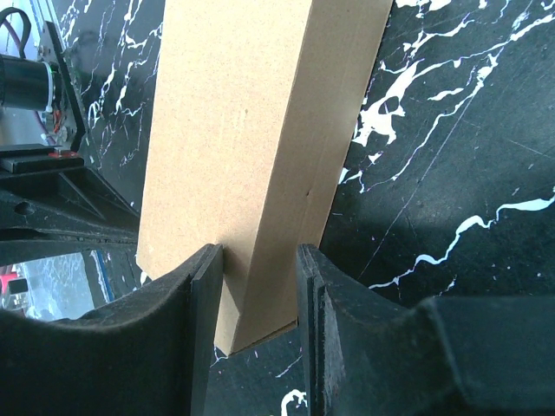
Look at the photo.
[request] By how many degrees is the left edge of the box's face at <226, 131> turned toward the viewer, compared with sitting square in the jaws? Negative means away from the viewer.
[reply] -43
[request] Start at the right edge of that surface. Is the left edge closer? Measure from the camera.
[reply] No
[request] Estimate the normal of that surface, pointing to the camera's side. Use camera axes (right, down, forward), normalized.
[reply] (-0.66, 0.06, -0.75)
